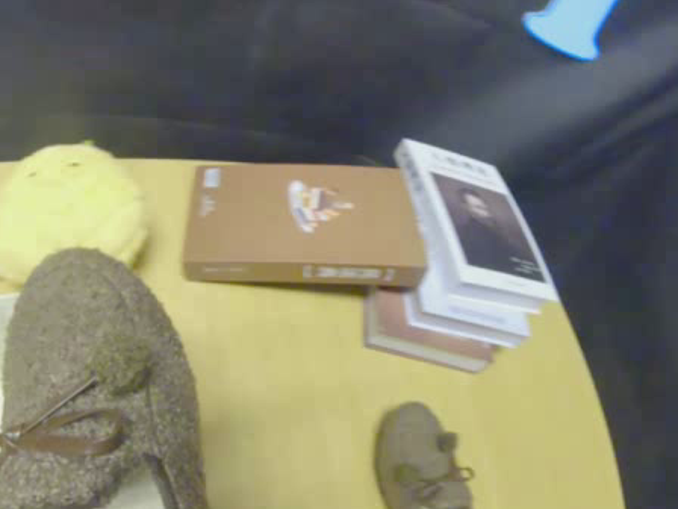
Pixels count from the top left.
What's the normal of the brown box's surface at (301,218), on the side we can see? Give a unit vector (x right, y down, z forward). [0.12, -0.65, -0.75]
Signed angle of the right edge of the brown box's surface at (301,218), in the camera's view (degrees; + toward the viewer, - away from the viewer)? -4
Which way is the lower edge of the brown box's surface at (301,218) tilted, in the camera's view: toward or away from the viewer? Toward
